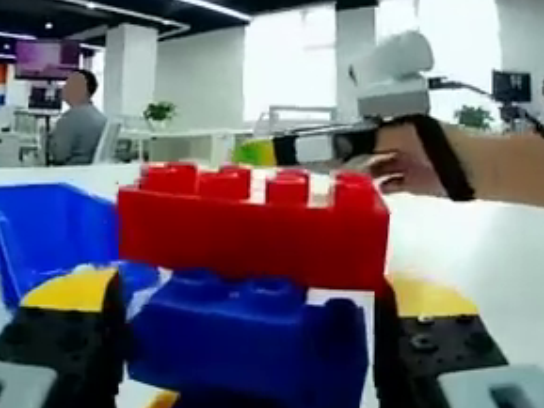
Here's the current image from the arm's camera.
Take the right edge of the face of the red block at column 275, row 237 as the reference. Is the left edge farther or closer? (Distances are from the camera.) Farther
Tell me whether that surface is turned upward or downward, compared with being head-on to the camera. Down
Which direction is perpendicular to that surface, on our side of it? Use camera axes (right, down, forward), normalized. x=-0.17, y=0.21, z=-0.96
